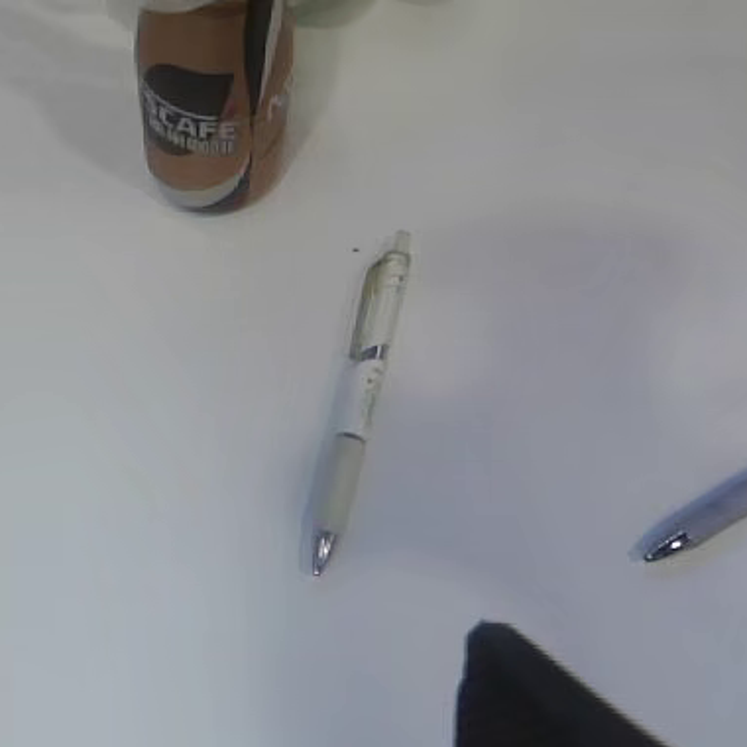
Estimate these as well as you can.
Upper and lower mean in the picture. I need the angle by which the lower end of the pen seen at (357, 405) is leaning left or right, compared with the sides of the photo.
Left by 13°.

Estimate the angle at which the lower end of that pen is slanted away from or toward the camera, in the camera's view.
Toward by 24°.

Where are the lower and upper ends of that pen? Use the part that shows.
(318, 575) and (398, 230)

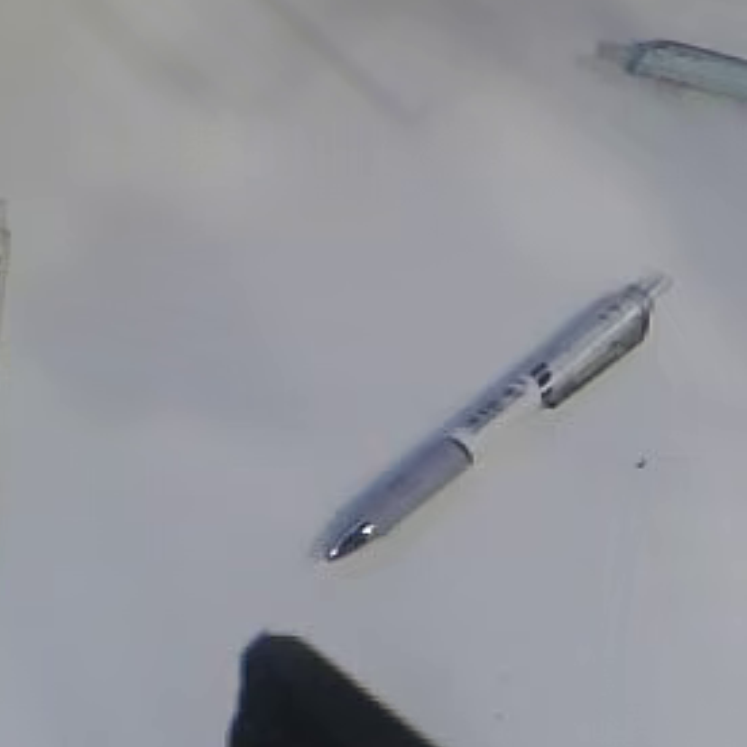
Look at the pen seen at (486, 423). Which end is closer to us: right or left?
Left.

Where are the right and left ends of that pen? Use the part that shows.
(668, 281) and (320, 552)

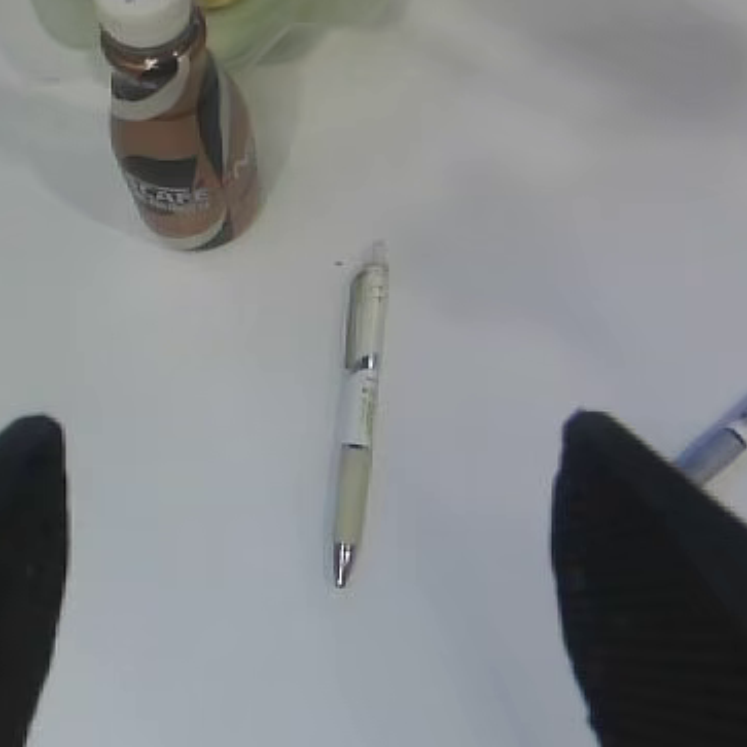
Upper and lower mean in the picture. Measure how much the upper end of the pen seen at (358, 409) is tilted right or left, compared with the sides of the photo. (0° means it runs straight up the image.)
Right by 5°.

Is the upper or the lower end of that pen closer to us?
Lower.

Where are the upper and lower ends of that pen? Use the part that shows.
(373, 243) and (342, 588)

